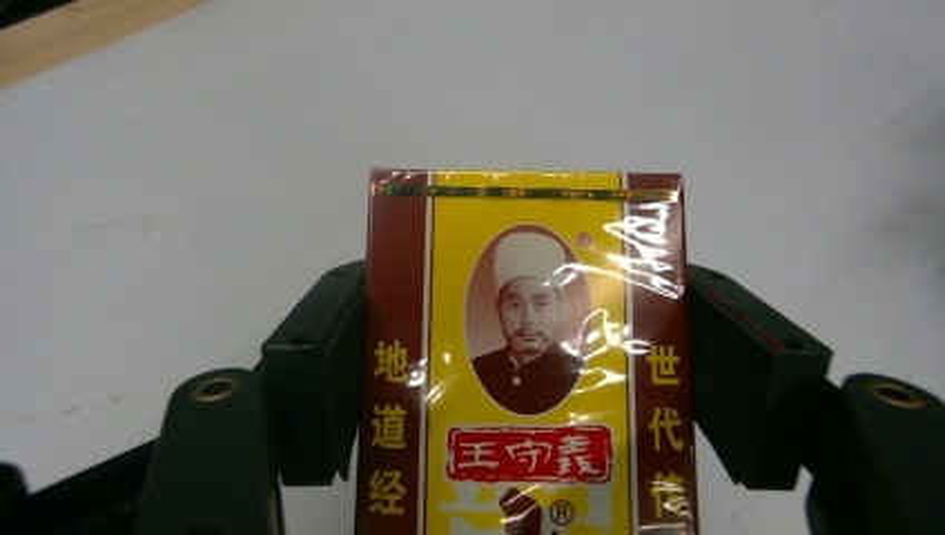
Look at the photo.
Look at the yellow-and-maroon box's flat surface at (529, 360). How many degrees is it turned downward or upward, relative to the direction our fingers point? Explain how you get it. Normal (right, down, forward): [0.01, -0.17, -0.98]
Fingers: [0.00, -0.30, 0.95]
Result: upward by 28 degrees
